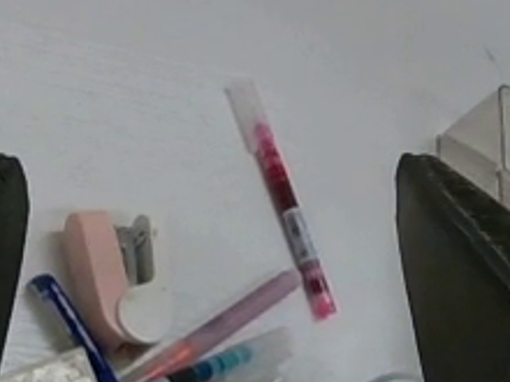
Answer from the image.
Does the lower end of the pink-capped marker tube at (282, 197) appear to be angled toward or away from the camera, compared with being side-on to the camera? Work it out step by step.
Ends: lower (329, 316); upper (237, 82)
Axis, upper to lower (right, down, forward): (0.33, 0.87, -0.38)
Result: toward the camera
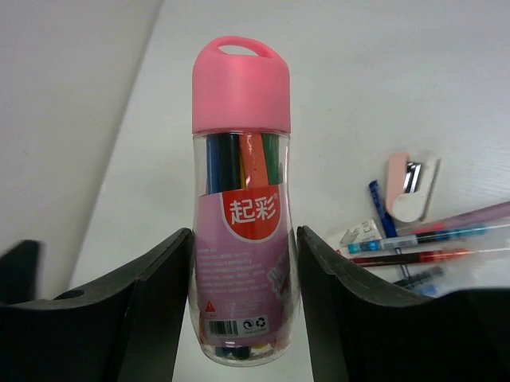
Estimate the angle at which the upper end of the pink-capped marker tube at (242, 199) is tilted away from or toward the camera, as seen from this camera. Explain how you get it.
Ends: upper (241, 37); lower (243, 366)
Axis, lower to upper (right, down, forward): (0.00, -1.00, -0.05)
Result: toward the camera by 6 deg
